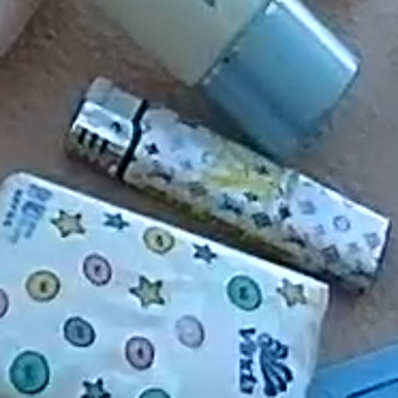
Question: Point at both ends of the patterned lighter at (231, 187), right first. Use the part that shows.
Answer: (383, 264) and (77, 113)

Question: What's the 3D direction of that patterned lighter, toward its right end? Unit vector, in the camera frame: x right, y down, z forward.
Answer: [0.90, 0.44, 0.02]

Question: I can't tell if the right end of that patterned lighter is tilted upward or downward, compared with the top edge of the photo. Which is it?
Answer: Downward.

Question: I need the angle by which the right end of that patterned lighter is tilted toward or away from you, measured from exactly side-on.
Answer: Away from me by 2°.

